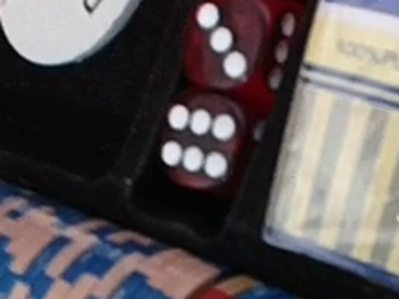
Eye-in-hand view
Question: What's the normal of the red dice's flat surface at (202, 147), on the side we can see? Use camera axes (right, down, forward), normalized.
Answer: [-0.56, 0.04, -0.83]

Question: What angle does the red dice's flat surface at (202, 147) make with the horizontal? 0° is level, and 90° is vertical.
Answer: 3 deg

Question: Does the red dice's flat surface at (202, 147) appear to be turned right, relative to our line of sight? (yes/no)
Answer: No

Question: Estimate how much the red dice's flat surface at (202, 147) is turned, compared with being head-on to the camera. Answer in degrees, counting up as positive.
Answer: -3

